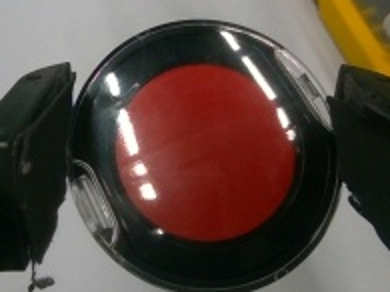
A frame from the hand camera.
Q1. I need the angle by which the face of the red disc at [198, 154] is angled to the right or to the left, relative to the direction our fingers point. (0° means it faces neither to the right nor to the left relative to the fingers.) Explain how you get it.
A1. Normal (right, down, forward): (0.08, -0.22, -0.97)
Fingers: (-0.08, -0.46, 0.88)
Result: To the left by 1°

